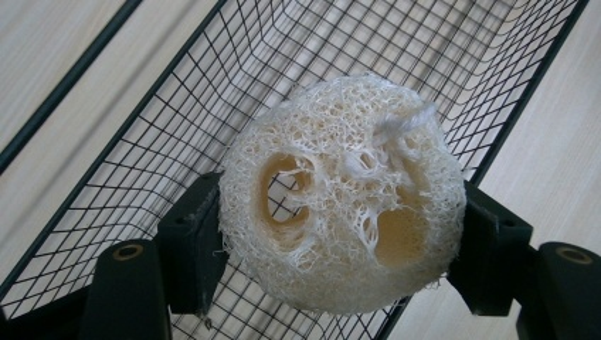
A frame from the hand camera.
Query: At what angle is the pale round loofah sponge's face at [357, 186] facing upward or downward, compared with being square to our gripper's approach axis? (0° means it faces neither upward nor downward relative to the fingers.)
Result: 19° up.
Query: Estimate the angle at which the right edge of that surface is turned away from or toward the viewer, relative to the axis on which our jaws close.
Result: 0°.
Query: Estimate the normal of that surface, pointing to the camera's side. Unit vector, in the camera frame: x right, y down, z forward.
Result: [0.00, -0.03, -1.00]
